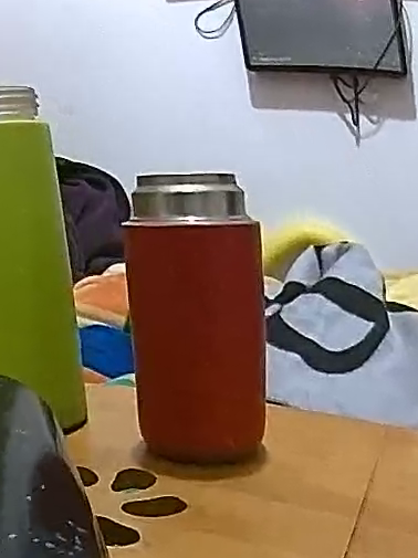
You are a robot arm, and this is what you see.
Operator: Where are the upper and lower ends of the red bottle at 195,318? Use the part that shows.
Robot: 180,172 and 203,465
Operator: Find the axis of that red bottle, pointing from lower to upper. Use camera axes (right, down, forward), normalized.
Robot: x=-0.05, y=-0.99, z=-0.12
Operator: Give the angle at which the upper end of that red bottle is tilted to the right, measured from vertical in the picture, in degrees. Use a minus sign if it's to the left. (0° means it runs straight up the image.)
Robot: -4
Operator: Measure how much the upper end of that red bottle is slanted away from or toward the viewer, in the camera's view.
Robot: 10° toward the viewer
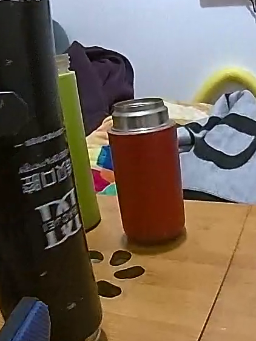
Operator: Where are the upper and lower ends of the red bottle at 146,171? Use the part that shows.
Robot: 138,99 and 153,244
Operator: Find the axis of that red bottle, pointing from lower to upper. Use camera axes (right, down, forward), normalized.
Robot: x=-0.12, y=-0.94, z=-0.31
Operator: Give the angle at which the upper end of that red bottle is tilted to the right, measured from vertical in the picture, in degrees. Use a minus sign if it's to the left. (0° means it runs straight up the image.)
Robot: -6
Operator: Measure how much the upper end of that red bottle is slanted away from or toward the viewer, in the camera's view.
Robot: 19° toward the viewer
